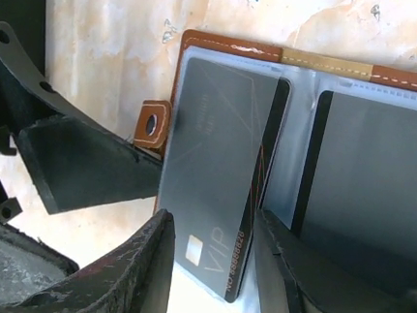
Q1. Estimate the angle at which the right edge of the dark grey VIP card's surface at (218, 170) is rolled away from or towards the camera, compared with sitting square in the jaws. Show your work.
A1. Normal (right, down, forward): x=-0.74, y=0.01, z=-0.67
Line between the fingertips: x=1.00, y=0.01, z=-0.03
Result: 46° towards the camera.

